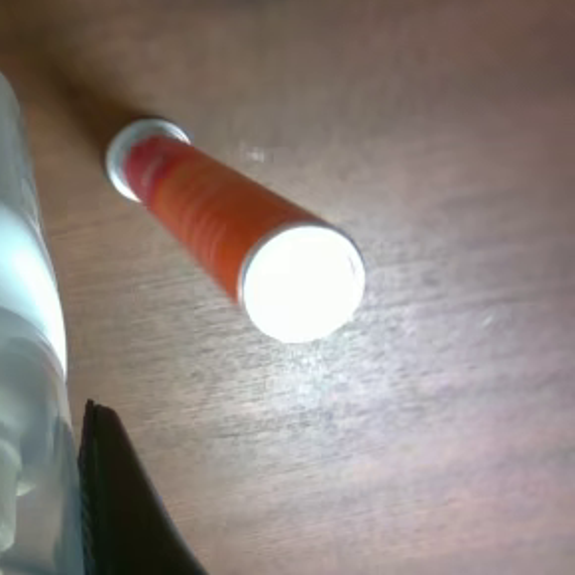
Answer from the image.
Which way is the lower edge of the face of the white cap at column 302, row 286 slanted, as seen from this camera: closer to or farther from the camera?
farther
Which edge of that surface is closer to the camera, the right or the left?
left
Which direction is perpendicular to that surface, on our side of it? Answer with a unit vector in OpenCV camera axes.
[0.39, 0.39, -0.84]
